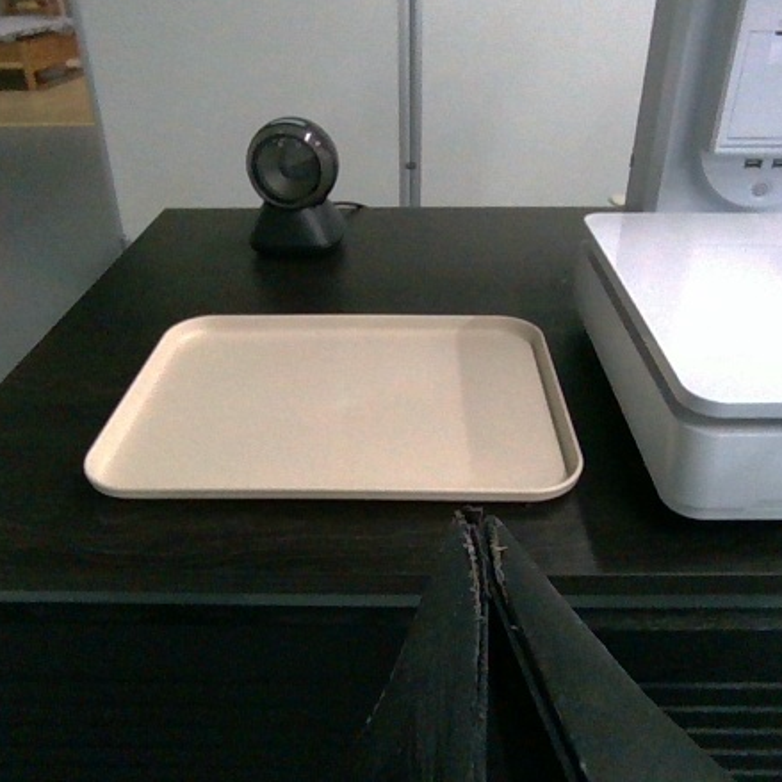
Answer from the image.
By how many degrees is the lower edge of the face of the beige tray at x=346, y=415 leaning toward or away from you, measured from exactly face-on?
55 degrees toward me

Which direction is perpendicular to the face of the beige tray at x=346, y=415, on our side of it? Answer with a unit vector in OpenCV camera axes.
x=-0.03, y=-0.83, z=-0.55

